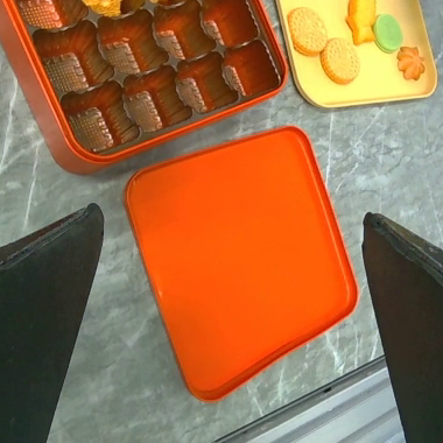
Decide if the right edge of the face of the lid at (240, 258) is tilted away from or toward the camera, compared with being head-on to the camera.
Away.
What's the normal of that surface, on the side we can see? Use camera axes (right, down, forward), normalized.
[0.47, -0.05, -0.88]
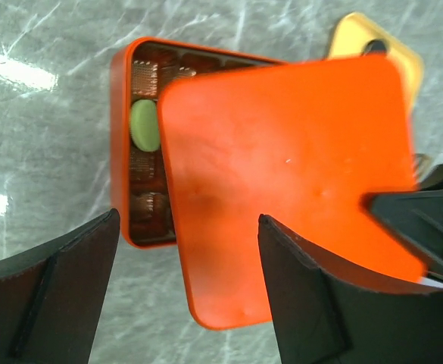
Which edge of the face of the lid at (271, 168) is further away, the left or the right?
Right.
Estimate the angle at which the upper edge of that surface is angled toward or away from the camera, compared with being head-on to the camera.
4° toward.
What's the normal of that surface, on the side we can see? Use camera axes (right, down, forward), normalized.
[0.23, 0.10, -0.97]
